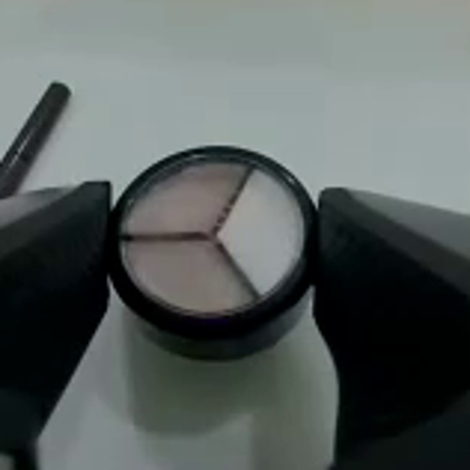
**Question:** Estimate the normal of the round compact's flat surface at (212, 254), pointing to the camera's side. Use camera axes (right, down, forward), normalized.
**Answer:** x=0.04, y=-0.30, z=-0.95

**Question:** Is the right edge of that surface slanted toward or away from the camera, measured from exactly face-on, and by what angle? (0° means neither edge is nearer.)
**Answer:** 0°

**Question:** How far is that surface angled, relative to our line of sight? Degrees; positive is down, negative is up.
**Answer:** -15

